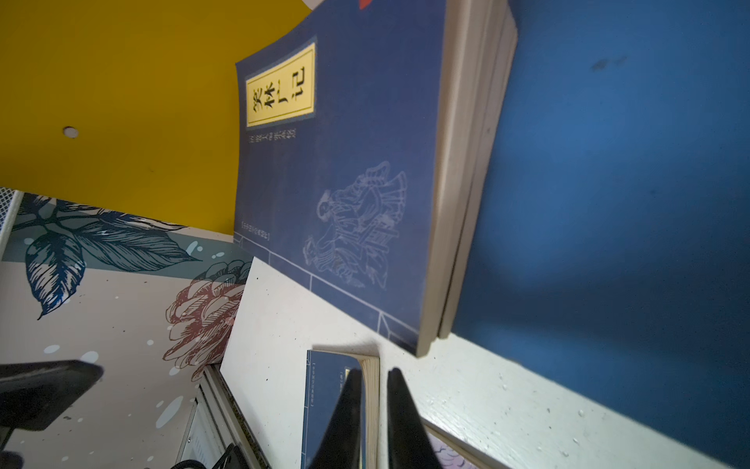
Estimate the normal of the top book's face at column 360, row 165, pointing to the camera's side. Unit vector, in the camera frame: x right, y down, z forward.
[-0.71, 0.05, -0.70]
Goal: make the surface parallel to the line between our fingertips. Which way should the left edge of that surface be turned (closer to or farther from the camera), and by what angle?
turn it closer to the camera by 46 degrees
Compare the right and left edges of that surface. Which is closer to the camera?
right
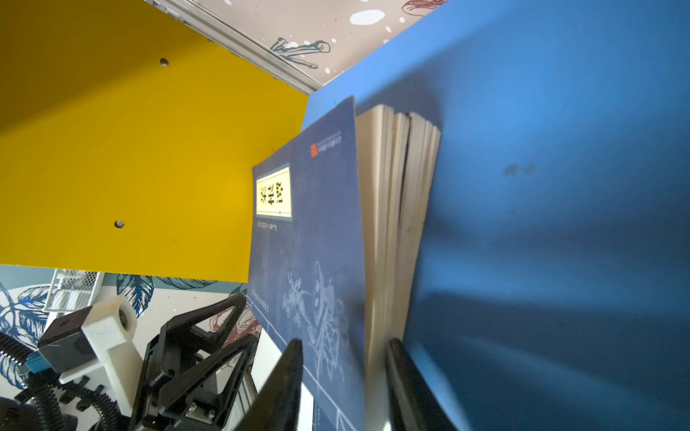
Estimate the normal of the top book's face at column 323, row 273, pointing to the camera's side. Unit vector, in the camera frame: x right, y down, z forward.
[-0.84, -0.01, -0.55]
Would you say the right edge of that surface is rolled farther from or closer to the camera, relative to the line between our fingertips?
closer
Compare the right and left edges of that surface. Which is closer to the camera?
right
